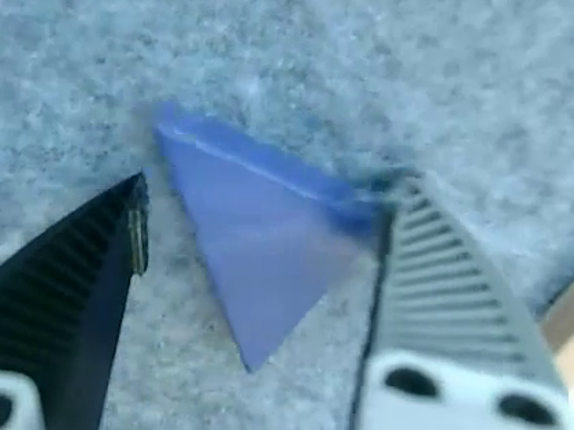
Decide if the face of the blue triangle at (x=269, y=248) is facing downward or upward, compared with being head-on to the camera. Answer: down
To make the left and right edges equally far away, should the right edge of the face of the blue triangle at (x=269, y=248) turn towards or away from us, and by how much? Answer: turn it 2° towards us
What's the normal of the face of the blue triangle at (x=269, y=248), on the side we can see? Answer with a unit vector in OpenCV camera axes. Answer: (0.06, 0.59, -0.80)
